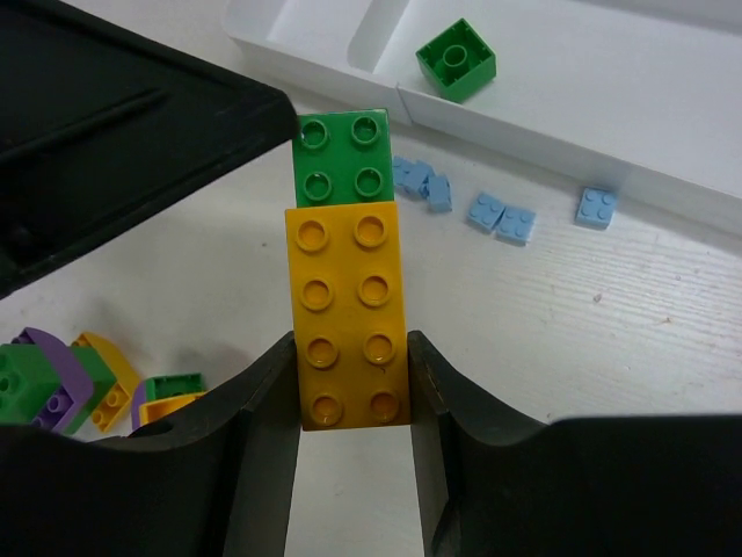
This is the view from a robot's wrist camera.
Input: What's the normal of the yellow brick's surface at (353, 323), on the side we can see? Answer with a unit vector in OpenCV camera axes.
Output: x=0.01, y=-0.04, z=-1.00
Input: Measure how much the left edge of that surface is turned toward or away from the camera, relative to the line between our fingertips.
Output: toward by 1°
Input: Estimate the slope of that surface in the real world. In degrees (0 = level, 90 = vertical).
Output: 20°
